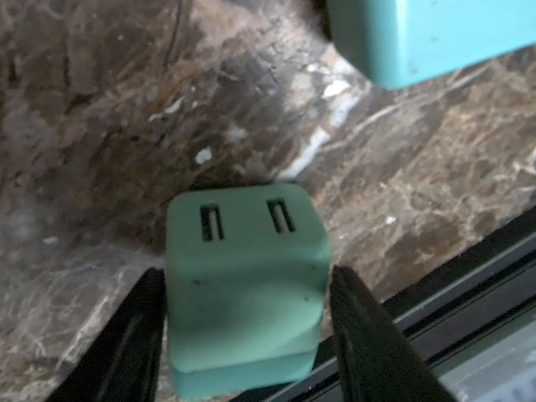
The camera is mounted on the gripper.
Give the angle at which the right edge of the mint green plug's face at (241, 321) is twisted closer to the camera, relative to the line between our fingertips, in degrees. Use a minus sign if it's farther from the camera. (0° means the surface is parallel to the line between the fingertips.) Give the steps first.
Normal (right, down, forward): [0.23, 0.57, -0.79]
Line between the fingertips: [1.00, -0.01, 0.06]
Result: -10
